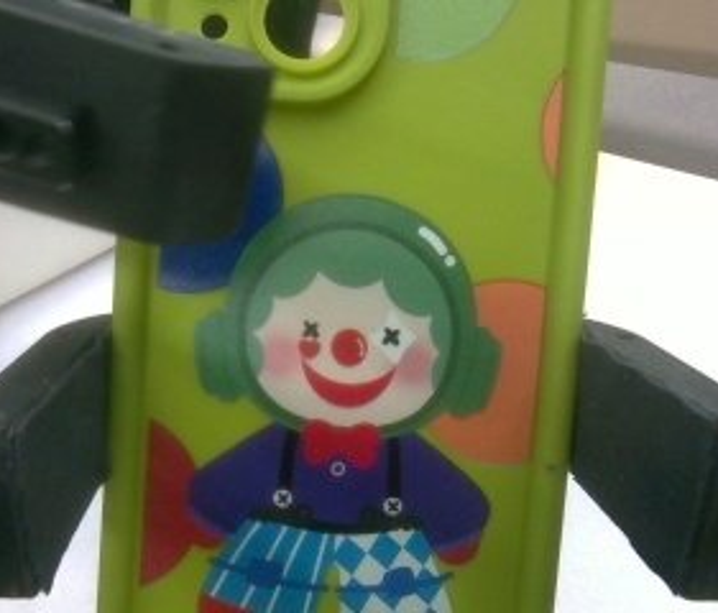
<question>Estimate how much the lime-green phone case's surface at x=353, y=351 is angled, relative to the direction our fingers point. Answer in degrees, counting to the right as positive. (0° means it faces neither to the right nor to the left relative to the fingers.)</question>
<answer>-2</answer>
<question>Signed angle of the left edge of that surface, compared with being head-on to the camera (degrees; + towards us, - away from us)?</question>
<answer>5</answer>
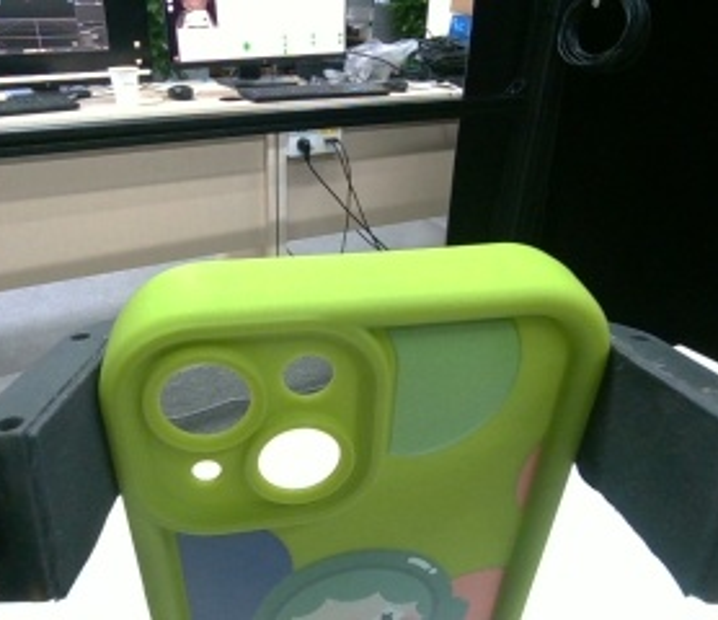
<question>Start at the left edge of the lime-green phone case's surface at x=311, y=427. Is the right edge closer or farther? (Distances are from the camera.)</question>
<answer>farther</answer>
